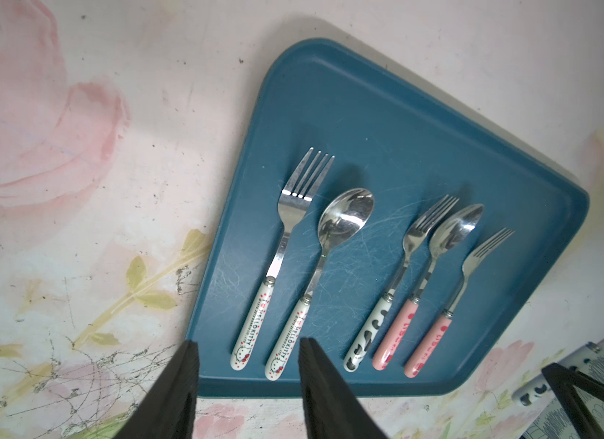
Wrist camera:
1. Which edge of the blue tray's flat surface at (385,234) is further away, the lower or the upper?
the lower edge
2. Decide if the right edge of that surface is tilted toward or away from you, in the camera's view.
away from me
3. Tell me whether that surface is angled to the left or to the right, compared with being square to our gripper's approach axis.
to the right
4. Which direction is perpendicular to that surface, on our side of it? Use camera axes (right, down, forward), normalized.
(0.41, 0.38, -0.83)
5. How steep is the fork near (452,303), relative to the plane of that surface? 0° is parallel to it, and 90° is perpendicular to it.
3°
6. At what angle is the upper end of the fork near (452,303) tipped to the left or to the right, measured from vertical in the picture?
to the right by 30°
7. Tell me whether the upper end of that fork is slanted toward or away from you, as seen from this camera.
toward me
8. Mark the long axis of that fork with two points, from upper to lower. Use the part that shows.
(497,224) and (409,378)
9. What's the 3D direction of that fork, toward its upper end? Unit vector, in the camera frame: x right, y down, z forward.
(0.35, -0.92, -0.19)
